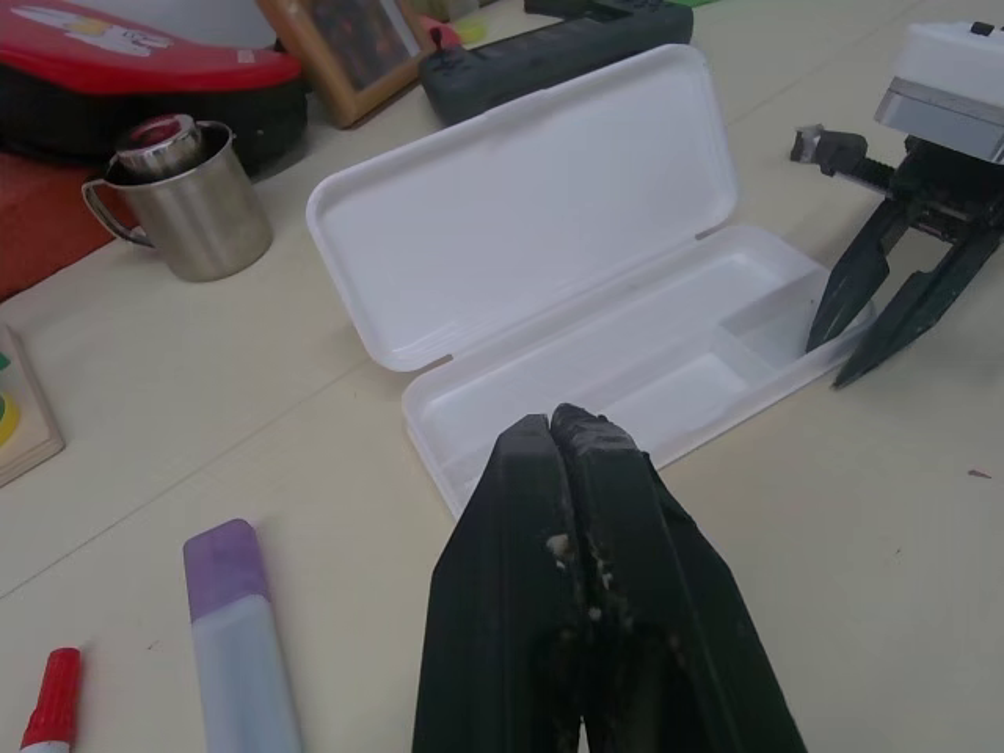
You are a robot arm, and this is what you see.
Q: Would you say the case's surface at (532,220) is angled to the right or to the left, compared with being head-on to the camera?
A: right
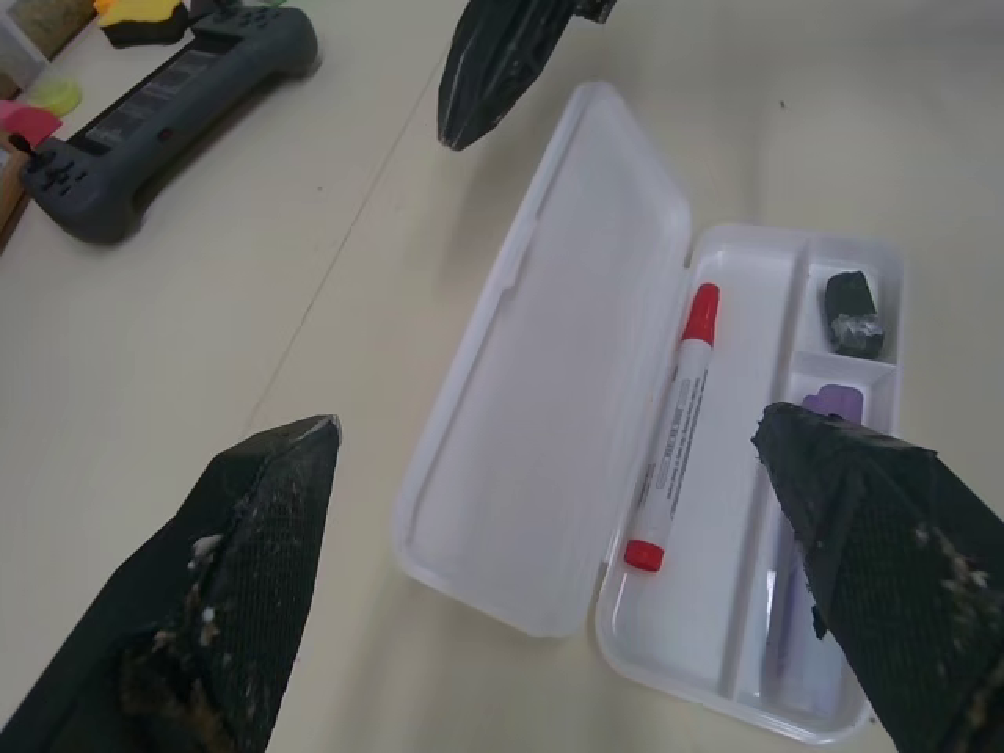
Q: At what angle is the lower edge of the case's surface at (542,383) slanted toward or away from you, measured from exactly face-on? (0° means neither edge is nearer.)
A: 2 degrees toward
